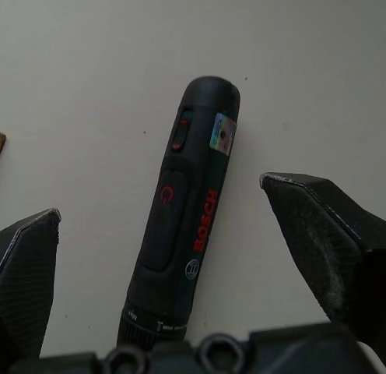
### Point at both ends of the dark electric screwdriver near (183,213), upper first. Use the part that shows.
(219,78) and (145,353)

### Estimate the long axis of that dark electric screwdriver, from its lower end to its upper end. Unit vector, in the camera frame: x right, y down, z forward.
x=0.25, y=-0.96, z=0.07

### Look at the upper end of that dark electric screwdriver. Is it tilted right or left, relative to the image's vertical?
Right

